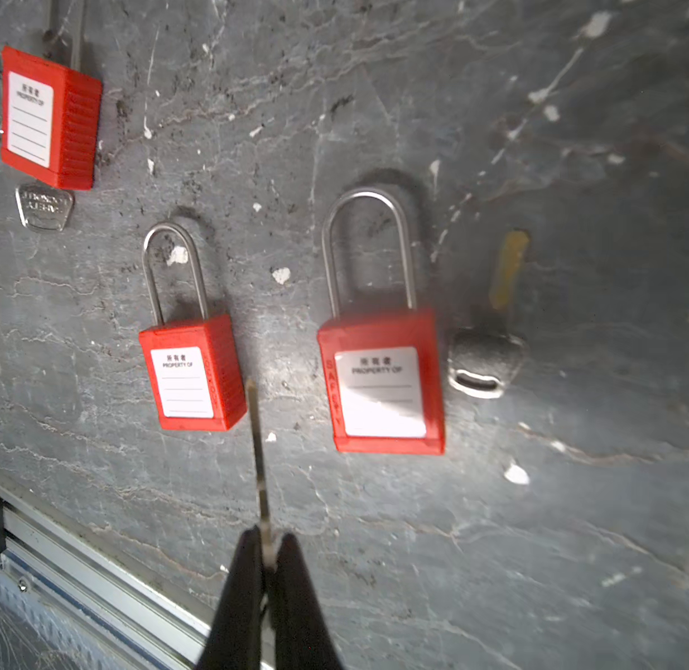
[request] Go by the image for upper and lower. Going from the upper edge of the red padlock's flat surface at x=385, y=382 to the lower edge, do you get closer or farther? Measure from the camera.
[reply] Farther.
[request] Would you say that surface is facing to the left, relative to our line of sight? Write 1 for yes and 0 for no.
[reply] 1
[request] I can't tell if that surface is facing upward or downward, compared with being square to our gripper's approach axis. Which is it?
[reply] Upward.
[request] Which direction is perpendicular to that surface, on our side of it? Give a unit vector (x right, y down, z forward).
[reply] x=-0.23, y=0.26, z=-0.94
